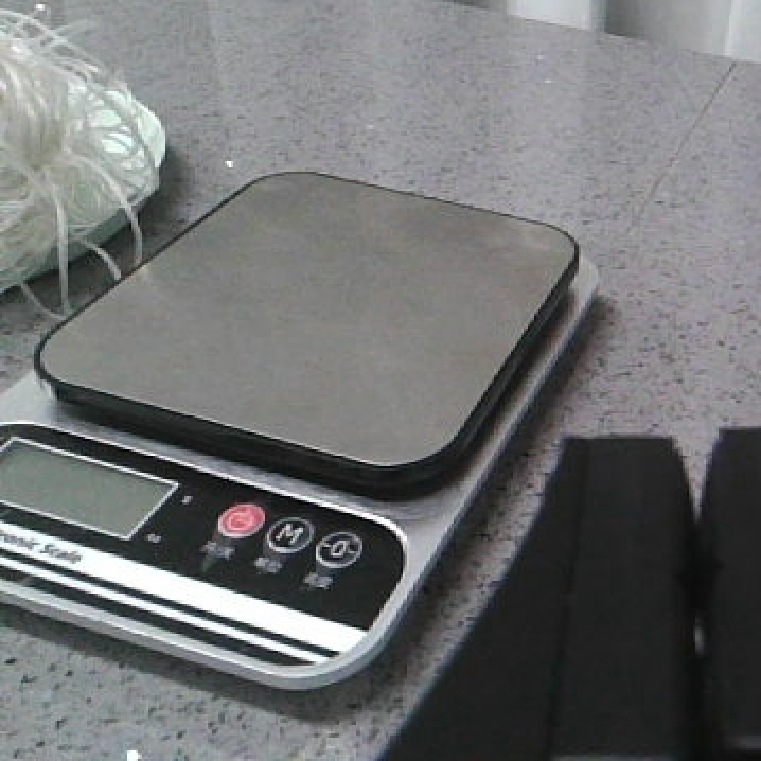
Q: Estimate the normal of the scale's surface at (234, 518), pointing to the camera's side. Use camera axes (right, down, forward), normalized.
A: x=-0.11, y=-0.70, z=-0.70
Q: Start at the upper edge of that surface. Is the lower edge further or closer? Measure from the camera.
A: closer
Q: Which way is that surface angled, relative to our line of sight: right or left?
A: left
